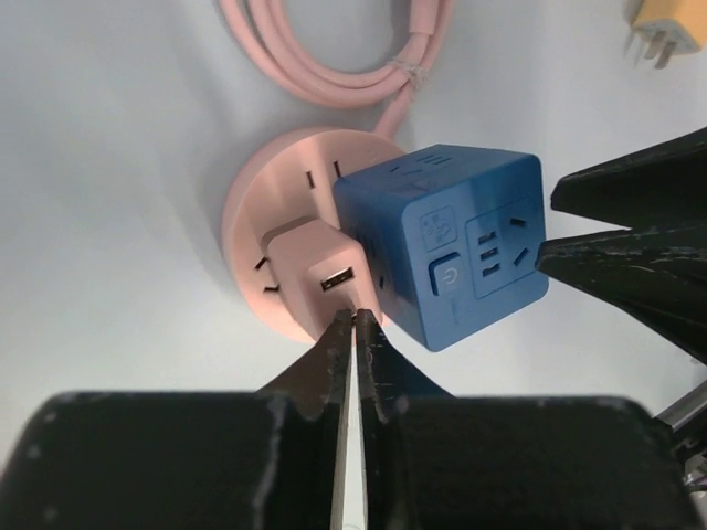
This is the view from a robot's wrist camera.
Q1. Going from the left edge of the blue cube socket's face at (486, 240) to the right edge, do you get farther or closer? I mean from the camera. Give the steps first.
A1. Normal (right, down, forward): [0.41, 0.26, -0.88]
Result: Farther.

